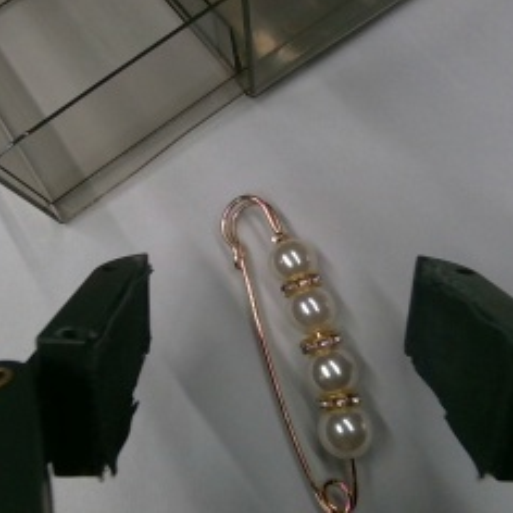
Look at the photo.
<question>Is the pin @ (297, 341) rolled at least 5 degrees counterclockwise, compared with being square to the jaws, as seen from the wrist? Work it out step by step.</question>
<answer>Ends: upper (247, 194); lower (355, 510)
Axis, lower to upper (right, down, forward): (-0.30, -0.90, 0.31)
Fingers: (-0.05, -0.32, 0.95)
Result: Yep</answer>
